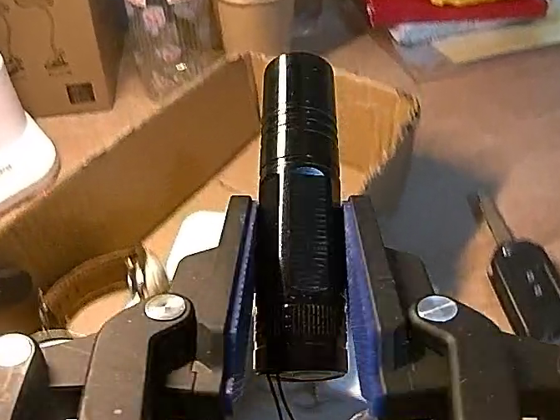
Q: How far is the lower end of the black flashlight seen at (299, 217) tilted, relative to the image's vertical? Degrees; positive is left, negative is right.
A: 0
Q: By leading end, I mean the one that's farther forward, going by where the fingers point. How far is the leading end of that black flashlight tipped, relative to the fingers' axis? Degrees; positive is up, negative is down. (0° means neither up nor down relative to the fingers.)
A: 38
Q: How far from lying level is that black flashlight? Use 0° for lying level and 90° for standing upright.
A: 19 degrees
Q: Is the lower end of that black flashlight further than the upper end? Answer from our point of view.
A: no
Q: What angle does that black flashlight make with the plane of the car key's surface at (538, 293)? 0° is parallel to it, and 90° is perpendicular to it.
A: 19 degrees
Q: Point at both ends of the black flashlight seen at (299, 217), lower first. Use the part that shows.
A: (298, 381) and (300, 52)
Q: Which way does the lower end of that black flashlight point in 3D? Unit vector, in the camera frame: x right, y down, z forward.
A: (-0.02, 0.92, -0.38)
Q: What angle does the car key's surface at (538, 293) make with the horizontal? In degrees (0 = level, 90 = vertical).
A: 1 degree
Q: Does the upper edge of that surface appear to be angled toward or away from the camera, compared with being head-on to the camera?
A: away
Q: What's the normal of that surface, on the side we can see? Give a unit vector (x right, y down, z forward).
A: (-0.07, -0.66, -0.75)
